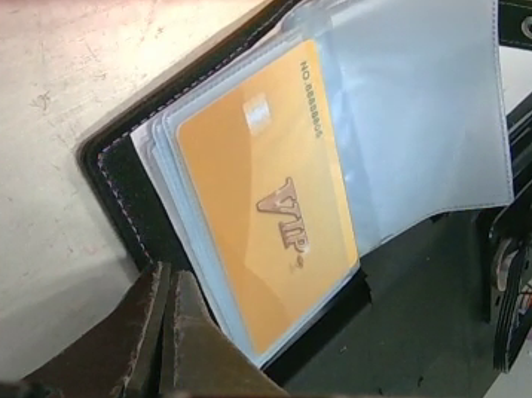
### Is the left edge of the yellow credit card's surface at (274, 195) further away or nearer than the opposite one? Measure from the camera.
nearer

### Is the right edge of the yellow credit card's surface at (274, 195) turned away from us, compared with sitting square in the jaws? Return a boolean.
true

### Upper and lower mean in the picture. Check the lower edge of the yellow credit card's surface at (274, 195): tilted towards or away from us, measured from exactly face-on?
away

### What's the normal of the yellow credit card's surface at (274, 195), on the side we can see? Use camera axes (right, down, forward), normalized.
x=0.71, y=0.21, z=-0.67

